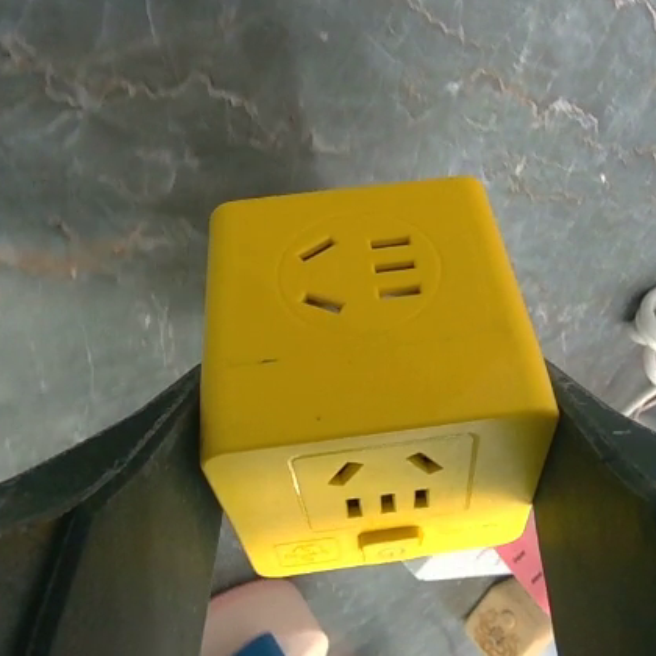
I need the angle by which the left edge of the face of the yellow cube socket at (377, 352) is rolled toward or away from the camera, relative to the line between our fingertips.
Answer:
0 deg
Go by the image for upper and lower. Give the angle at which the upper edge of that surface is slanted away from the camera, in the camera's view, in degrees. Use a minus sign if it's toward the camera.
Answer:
31
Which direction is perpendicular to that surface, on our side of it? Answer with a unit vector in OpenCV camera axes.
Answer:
[-0.08, -0.54, -0.84]
